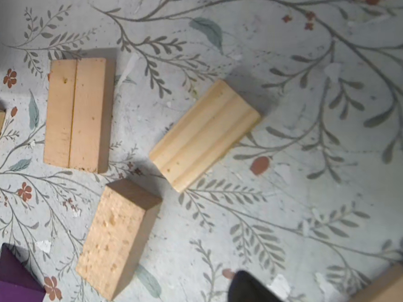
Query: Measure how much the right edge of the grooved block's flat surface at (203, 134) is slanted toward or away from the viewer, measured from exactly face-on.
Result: 13 degrees toward
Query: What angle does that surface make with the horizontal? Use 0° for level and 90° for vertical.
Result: 0 degrees
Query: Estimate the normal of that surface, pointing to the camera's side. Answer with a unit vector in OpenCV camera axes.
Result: x=-0.23, y=0.06, z=-0.97
